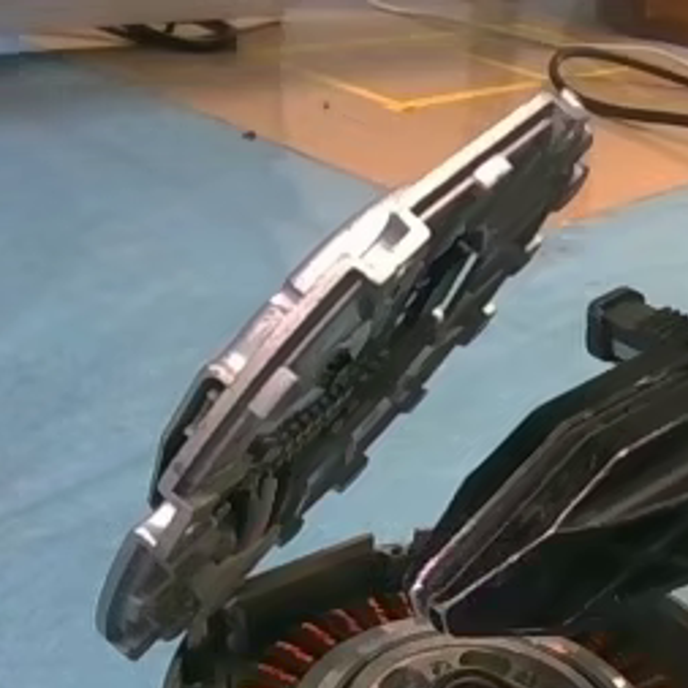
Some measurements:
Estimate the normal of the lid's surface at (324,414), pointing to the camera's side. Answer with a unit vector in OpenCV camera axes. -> x=0.75, y=0.54, z=-0.38
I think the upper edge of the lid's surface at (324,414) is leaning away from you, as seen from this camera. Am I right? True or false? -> False
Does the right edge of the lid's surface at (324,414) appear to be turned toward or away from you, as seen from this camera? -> Away
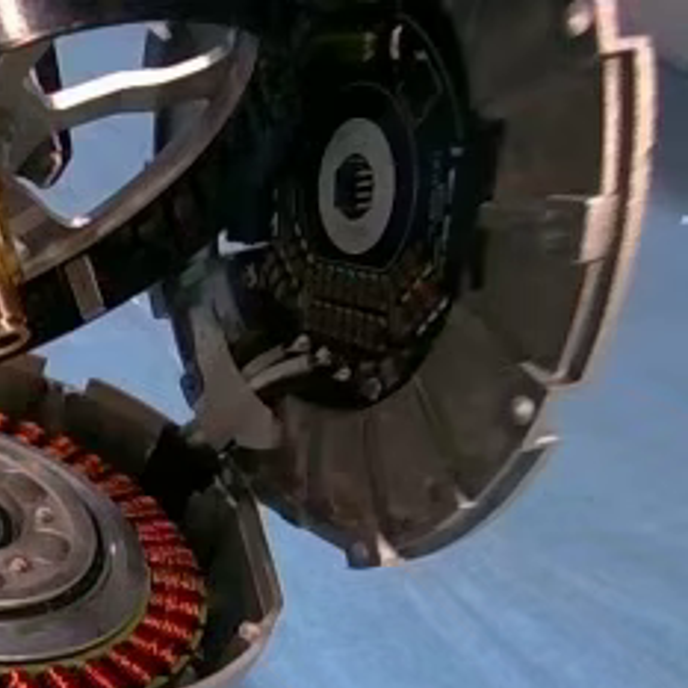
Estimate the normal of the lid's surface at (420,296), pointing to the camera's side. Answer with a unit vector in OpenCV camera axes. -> x=-0.82, y=0.11, z=-0.57
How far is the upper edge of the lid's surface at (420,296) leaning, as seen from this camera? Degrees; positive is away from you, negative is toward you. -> -9
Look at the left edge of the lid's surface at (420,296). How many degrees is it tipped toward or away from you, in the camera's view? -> 52 deg away
